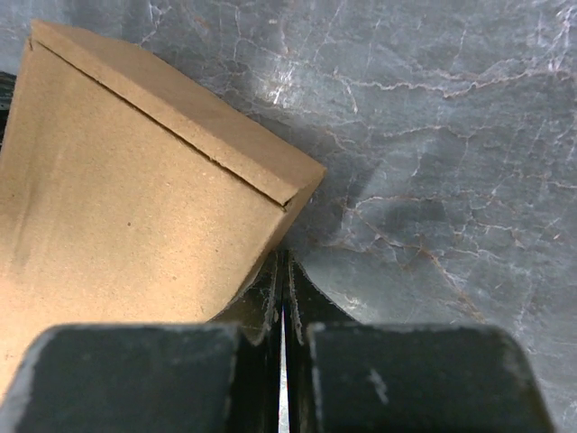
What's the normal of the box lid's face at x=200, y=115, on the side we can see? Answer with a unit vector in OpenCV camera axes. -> (0.50, -0.79, -0.35)
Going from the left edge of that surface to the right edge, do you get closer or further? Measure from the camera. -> further
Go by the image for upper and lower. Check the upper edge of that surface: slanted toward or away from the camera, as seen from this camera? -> away
